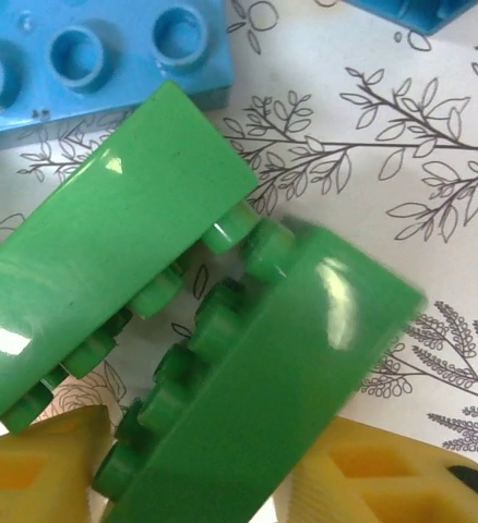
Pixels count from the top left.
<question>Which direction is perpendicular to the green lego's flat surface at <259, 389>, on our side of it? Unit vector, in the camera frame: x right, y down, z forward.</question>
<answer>x=0.09, y=0.22, z=-0.97</answer>
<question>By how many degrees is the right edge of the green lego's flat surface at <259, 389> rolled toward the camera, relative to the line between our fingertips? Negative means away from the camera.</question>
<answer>2</answer>
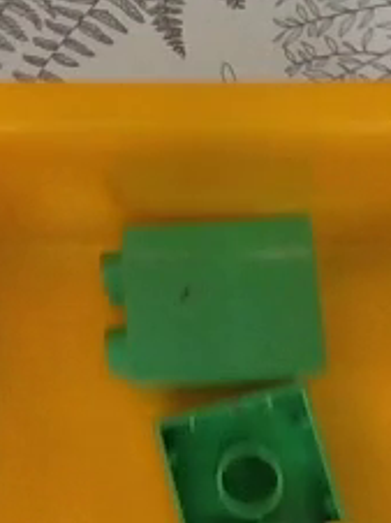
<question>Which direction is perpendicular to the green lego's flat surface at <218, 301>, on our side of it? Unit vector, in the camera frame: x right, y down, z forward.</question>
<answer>x=0.00, y=-0.21, z=-0.98</answer>
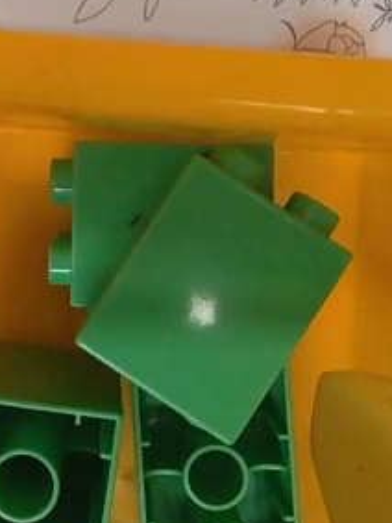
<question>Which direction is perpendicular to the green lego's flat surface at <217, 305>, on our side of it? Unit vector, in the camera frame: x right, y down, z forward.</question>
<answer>x=0.09, y=0.06, z=-0.99</answer>
